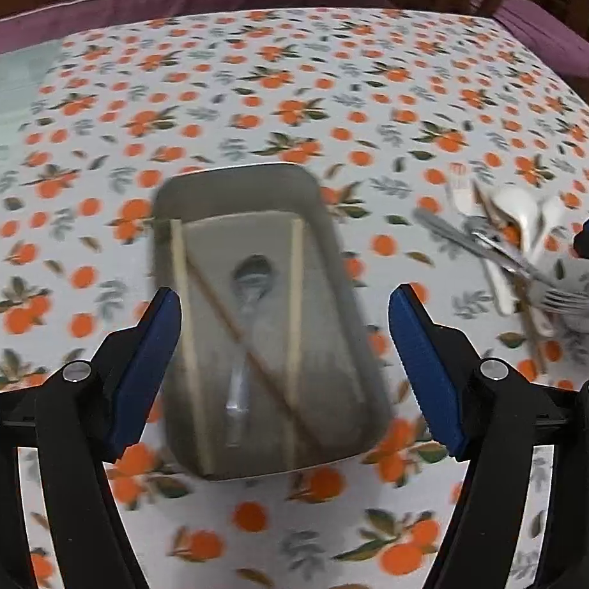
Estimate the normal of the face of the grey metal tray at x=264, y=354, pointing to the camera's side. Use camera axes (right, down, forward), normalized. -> x=0.07, y=-0.45, z=-0.89
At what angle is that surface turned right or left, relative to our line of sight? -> 0°
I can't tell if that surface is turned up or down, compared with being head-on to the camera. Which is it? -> up
